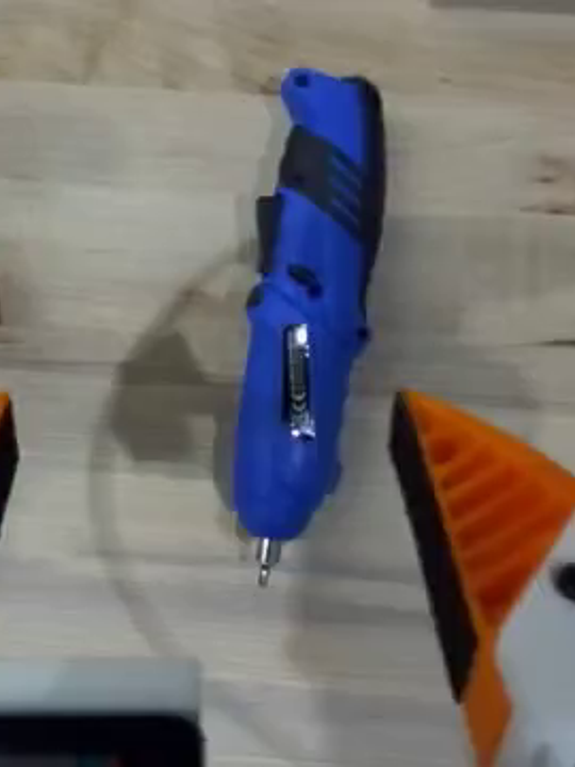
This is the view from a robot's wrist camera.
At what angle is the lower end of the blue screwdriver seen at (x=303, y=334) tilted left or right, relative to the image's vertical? Left by 9 degrees
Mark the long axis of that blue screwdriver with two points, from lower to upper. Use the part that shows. (x=262, y=585) and (x=345, y=72)
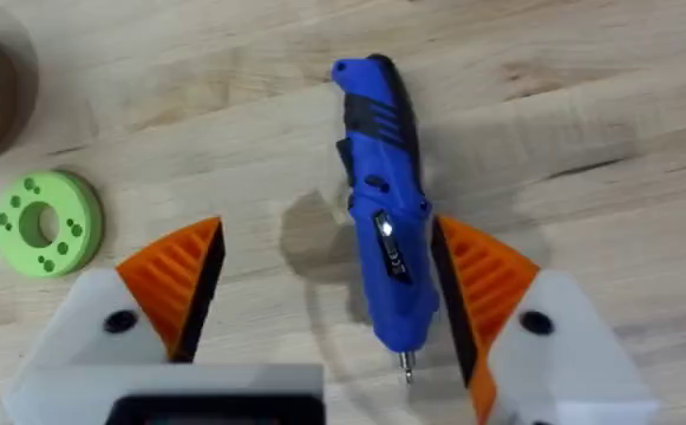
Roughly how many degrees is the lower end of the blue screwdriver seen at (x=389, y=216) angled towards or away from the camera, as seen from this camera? Towards by 2 degrees
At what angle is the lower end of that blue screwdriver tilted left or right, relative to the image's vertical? Right by 7 degrees
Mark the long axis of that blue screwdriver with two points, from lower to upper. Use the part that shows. (x=410, y=383) and (x=368, y=54)
